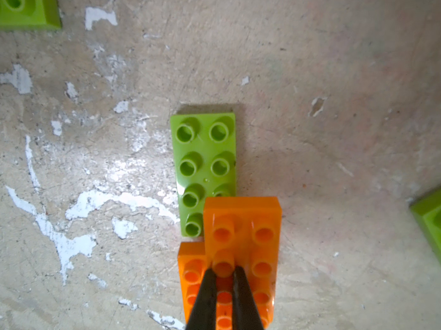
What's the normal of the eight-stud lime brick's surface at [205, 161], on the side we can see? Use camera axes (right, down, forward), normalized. (-0.02, 0.25, -0.97)
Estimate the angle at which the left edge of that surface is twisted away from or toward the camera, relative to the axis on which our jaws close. 1 degree away
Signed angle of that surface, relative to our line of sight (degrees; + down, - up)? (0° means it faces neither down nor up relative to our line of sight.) 14
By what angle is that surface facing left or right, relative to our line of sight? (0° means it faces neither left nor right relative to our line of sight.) 5 degrees left
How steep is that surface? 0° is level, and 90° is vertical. 4 degrees
